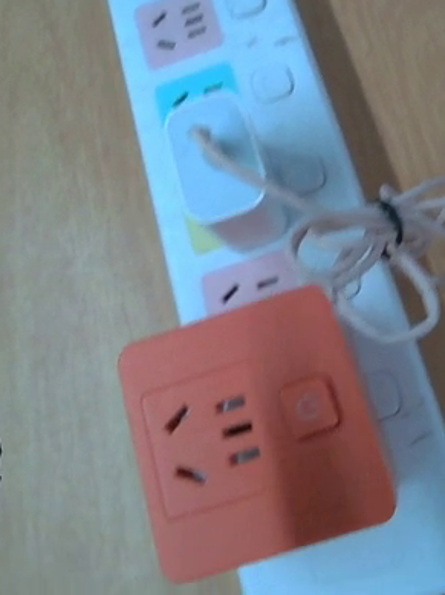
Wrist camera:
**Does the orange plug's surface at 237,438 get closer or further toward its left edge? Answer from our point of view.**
Further.

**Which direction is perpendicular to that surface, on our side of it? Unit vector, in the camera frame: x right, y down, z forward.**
(-0.25, -0.18, -0.95)

